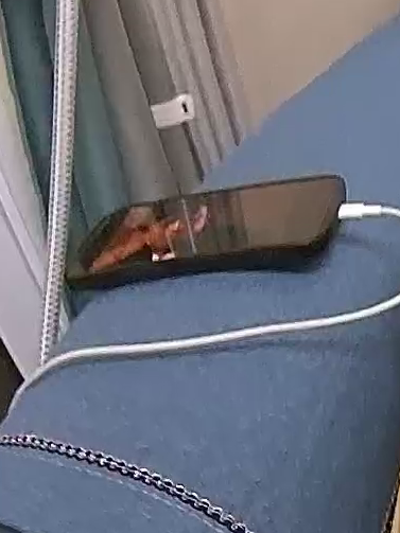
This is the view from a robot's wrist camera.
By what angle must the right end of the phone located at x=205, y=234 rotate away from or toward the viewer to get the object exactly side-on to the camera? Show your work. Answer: Ends: right x=347, y=214; left x=66, y=261
Axis, left to right (right, down, forward): [0.92, -0.11, -0.37]
Result: Turn it 22 degrees away from the viewer
